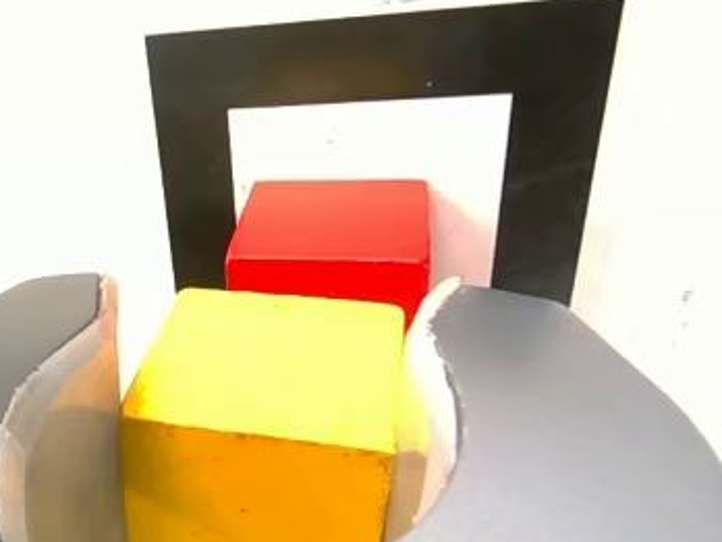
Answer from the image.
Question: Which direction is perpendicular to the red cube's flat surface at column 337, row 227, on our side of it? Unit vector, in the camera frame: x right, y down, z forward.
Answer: x=0.01, y=-0.90, z=-0.43

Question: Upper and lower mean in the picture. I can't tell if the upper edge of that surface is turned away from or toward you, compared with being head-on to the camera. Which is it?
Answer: Away

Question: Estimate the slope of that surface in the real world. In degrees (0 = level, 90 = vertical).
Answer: 87°

